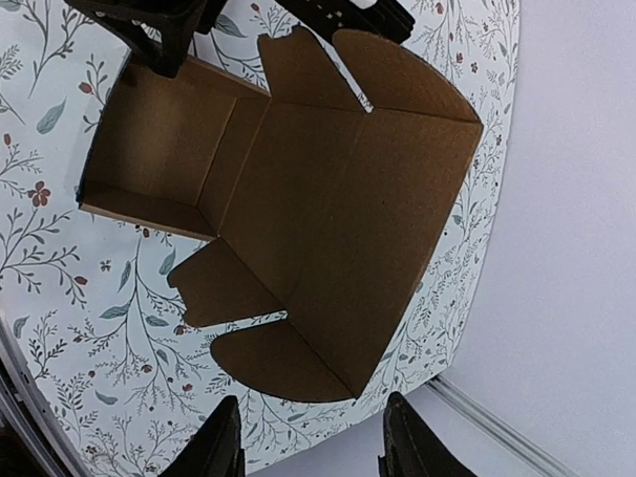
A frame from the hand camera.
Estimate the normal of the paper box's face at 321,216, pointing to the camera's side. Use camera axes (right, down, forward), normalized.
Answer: x=-0.73, y=-0.19, z=-0.65
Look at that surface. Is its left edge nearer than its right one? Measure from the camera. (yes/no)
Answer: no
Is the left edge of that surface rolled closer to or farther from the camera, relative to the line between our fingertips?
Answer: farther from the camera
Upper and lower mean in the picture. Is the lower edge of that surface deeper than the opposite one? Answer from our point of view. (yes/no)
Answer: no
